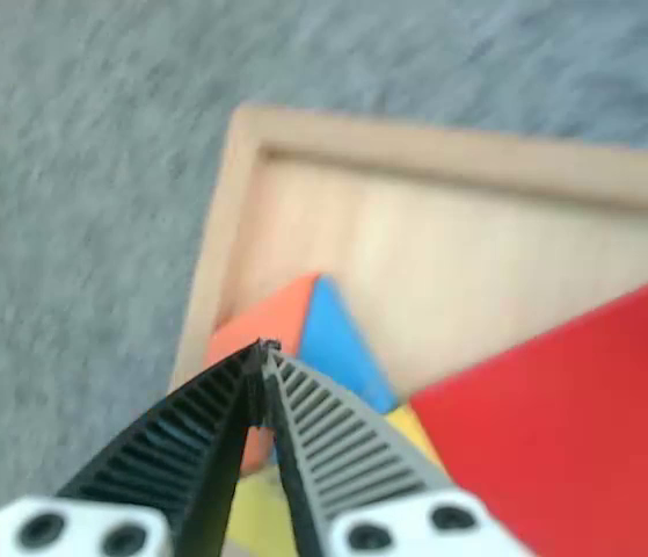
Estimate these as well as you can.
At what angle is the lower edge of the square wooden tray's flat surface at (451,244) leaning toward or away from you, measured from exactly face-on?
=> toward me by 6 degrees
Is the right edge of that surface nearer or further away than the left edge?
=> nearer
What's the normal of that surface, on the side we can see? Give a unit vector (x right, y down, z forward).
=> [-0.39, -0.05, -0.92]
